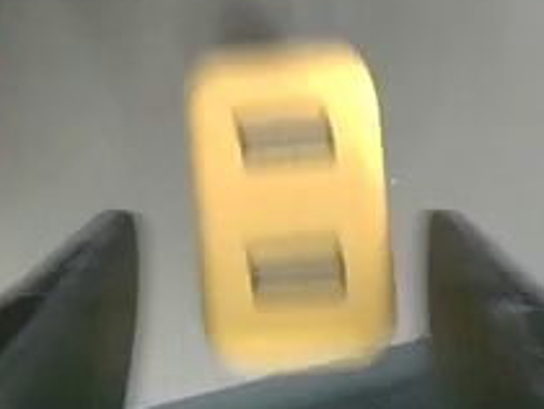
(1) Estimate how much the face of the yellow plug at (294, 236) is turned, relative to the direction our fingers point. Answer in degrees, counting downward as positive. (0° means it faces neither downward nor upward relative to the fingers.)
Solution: -43
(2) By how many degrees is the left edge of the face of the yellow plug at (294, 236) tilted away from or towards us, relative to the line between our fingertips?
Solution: 6 degrees towards us
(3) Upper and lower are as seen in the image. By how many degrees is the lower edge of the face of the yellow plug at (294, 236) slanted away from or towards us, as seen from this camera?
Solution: 15 degrees away from us
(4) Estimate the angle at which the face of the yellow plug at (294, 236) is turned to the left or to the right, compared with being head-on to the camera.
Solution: 6 degrees to the right
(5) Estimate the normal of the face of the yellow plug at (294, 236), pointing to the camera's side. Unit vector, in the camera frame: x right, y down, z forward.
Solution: [0.09, 0.22, -0.97]
